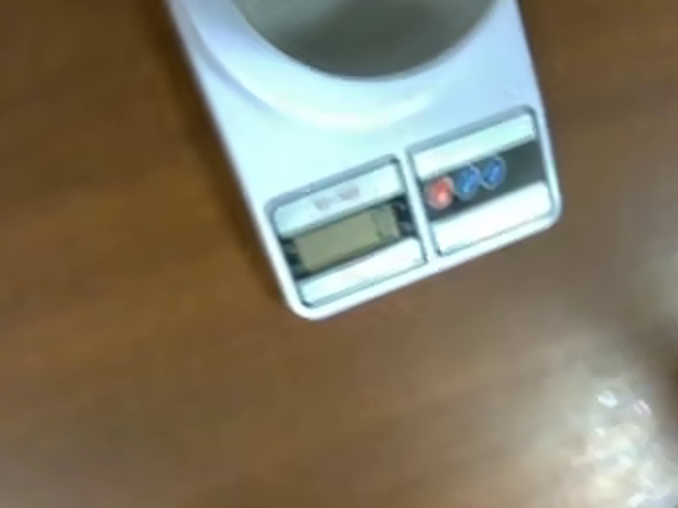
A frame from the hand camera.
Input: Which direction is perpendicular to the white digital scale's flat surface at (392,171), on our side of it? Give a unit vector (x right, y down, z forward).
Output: [0.19, 0.16, -0.97]
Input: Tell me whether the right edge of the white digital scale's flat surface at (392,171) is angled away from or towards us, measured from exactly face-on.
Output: Away from us
